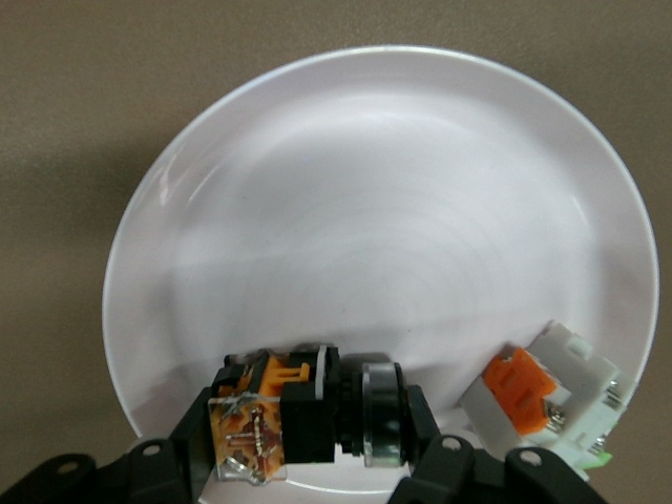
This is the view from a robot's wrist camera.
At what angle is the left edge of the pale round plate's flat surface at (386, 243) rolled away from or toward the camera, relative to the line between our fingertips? 2 degrees toward
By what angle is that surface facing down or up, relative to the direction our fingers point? 12 degrees down
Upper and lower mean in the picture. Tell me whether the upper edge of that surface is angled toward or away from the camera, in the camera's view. toward
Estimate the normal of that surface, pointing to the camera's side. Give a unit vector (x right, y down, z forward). x=0.04, y=0.31, z=-0.95
